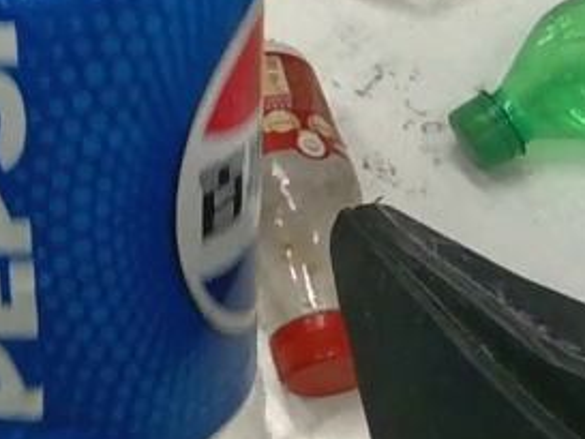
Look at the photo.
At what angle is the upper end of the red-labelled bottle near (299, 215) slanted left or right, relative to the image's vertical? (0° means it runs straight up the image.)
left by 1°
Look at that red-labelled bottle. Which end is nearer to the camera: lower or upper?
lower
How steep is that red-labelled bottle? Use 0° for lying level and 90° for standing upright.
11°
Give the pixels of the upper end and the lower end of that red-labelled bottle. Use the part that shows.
(295, 41) and (304, 395)
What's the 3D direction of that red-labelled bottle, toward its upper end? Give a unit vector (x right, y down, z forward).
(-0.01, -0.92, 0.39)
